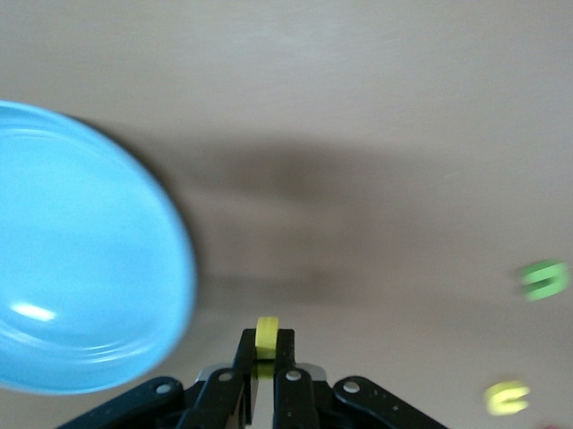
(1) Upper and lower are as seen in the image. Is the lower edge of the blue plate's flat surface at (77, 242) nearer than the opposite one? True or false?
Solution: false
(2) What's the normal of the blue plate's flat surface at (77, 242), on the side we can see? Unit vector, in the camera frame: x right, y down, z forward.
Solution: x=-0.05, y=0.30, z=-0.95
